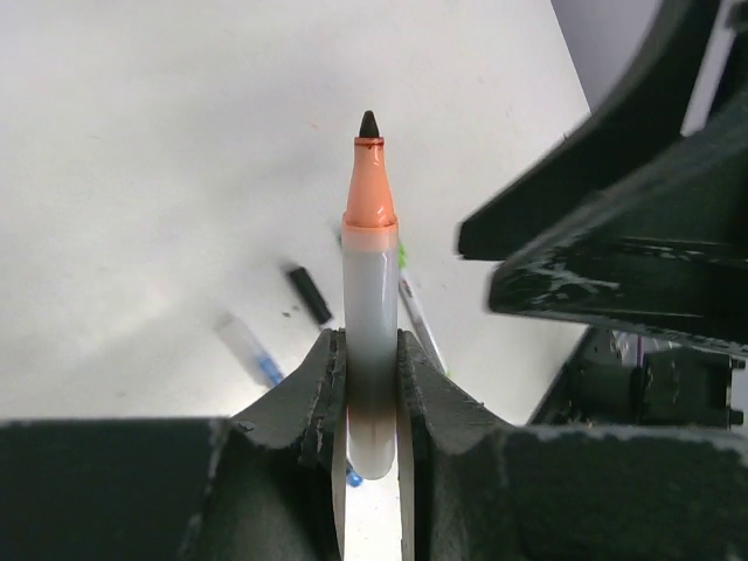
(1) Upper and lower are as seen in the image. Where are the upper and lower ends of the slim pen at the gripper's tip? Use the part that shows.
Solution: 366,111 and 373,478
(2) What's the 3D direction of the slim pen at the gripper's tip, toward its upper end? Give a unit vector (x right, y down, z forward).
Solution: [-0.02, -0.96, -0.27]
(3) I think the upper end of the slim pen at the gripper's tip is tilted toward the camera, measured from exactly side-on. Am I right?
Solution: Yep.
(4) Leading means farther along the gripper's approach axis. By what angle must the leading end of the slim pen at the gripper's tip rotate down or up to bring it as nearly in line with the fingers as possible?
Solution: Turn it down by 56°.
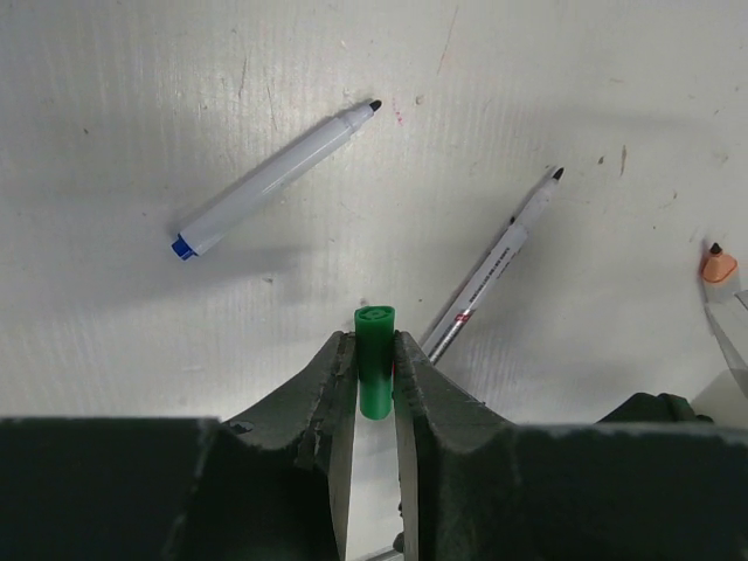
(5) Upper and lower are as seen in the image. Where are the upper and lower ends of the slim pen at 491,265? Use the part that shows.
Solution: 562,166 and 424,357
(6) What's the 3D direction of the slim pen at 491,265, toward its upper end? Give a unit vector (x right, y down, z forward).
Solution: [0.59, -0.81, -0.01]
